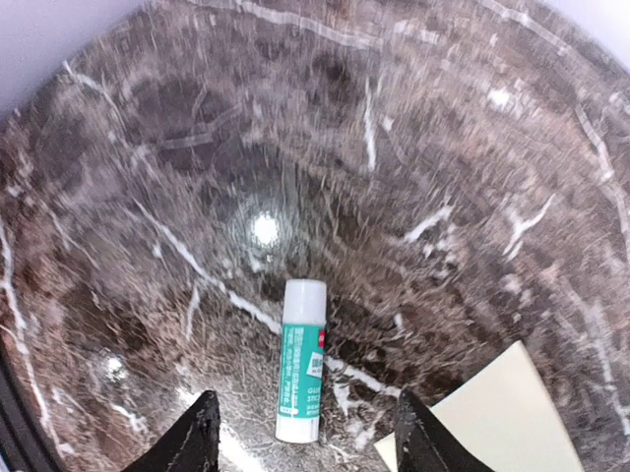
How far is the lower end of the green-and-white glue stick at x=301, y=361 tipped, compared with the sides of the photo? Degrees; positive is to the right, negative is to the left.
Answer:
-5
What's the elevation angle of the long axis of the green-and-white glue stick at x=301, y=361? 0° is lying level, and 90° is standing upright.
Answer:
1°
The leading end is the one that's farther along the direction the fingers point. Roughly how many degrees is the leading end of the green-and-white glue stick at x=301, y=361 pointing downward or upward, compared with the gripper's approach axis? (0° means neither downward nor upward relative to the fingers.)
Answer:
48° up
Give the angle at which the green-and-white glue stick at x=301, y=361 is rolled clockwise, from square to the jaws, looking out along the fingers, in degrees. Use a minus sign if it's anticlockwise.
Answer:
6
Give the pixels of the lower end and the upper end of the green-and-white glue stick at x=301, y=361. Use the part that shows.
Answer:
x=294, y=442 and x=307, y=279
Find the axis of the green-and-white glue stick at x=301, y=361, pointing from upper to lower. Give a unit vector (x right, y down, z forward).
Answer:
x=-0.07, y=0.95, z=-0.29
